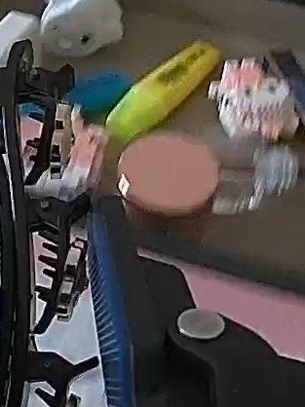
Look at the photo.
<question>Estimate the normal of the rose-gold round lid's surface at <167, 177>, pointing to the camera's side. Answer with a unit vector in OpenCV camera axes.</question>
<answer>x=0.09, y=-0.57, z=-0.82</answer>
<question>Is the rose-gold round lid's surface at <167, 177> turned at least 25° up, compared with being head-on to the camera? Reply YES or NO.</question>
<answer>YES</answer>
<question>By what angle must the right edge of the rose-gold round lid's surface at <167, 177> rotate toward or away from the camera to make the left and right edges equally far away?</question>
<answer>Turn it toward the camera by 8°.</answer>
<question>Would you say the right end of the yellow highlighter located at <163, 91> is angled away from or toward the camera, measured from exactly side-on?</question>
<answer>Away.</answer>
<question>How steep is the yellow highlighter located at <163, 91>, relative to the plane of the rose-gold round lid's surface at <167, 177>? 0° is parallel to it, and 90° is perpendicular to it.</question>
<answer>4°.</answer>
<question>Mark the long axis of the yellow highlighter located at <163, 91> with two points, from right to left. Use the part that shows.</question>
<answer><215, 46> and <110, 136></answer>
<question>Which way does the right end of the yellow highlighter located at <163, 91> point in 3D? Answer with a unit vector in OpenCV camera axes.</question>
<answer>x=0.59, y=-0.58, z=0.56</answer>
